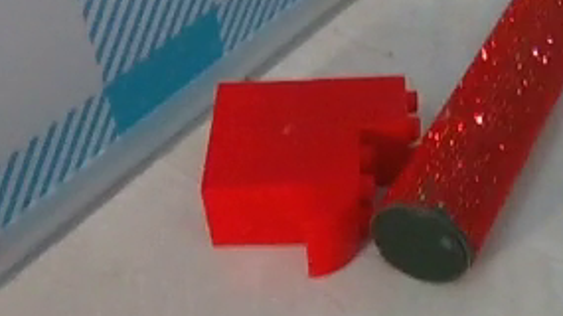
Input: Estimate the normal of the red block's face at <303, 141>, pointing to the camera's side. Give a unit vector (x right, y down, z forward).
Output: x=-0.07, y=-0.71, z=-0.70
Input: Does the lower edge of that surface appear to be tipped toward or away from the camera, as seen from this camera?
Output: toward the camera
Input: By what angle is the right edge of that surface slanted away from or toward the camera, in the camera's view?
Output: 4° toward the camera
